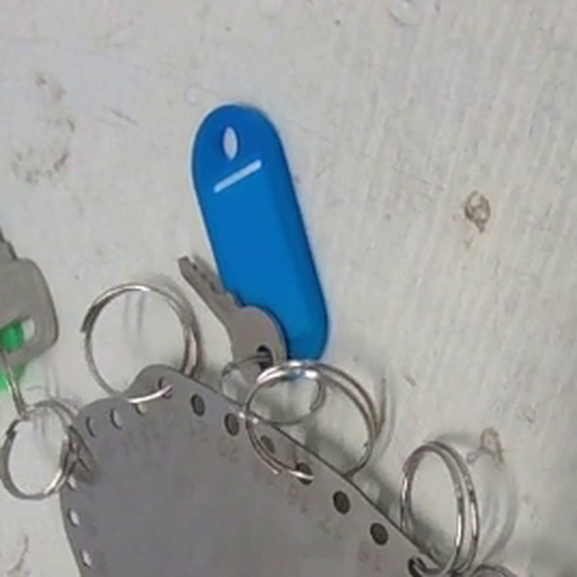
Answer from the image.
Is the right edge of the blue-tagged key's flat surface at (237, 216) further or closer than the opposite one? closer
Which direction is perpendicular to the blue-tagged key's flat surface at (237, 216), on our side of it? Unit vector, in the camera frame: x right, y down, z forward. [-0.73, 0.03, -0.68]
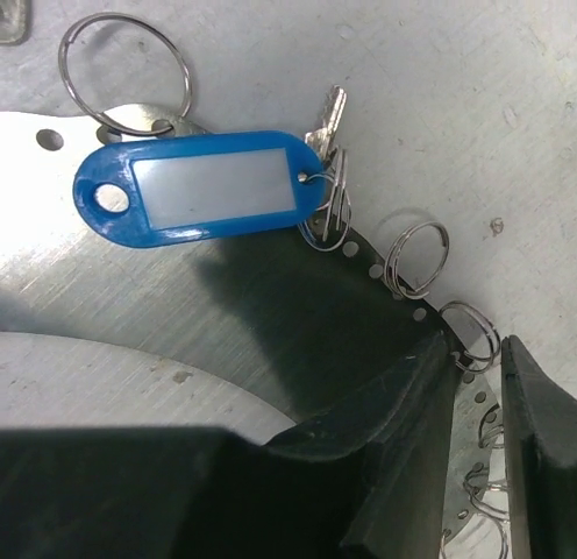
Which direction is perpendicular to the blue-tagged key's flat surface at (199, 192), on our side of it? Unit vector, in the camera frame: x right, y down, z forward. [0.12, 0.26, -0.96]
